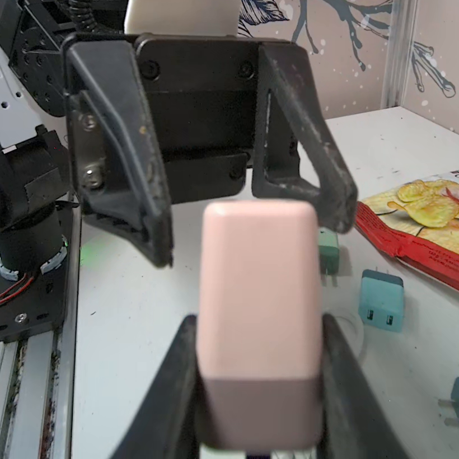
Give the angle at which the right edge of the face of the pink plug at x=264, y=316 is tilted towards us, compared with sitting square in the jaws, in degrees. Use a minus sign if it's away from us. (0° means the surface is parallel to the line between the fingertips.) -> -1
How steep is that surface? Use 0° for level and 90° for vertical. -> 54 degrees
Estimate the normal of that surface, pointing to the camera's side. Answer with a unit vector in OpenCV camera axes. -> (-0.04, 0.02, -1.00)
